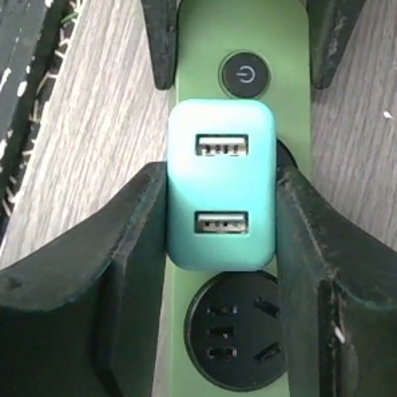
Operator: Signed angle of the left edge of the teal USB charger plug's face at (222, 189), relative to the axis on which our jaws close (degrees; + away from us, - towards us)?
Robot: 0
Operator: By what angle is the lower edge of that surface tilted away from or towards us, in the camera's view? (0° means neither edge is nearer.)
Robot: away by 2°
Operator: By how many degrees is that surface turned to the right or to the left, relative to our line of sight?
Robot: left by 1°
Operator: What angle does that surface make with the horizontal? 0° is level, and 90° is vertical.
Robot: 3°
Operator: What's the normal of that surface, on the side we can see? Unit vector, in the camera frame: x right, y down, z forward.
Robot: [-0.05, 0.05, -1.00]
